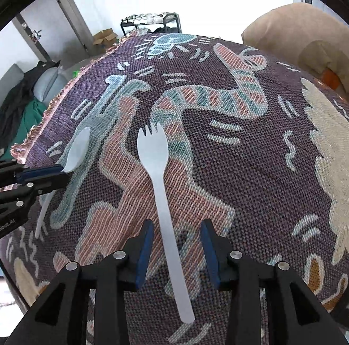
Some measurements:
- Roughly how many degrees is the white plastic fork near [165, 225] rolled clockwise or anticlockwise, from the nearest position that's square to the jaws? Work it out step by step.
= Ends: upper [147, 124]; lower [188, 323]
Axis, lower to upper (right, down, forward): (-0.20, -0.92, 0.34)
Fingers: (0.01, -0.20, 0.98)
Result: anticlockwise by 14°
